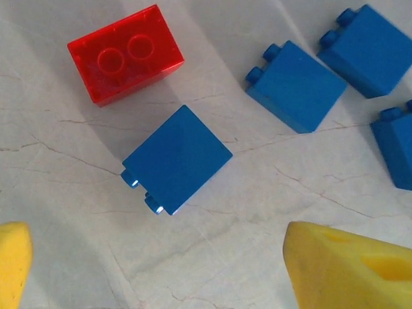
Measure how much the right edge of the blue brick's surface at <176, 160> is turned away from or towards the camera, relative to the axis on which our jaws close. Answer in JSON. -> {"direction": "away", "degrees": 1}
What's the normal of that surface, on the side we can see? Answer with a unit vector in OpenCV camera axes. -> [0.18, 0.02, -0.98]
